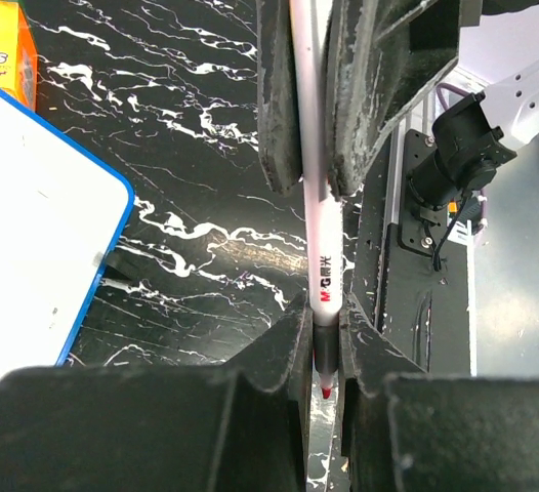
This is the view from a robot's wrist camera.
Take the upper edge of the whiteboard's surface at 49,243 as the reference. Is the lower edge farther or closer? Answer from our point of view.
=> closer
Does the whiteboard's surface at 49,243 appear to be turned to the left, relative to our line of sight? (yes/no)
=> no
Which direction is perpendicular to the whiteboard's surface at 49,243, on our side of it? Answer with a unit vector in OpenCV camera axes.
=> (0.79, -0.12, -0.60)
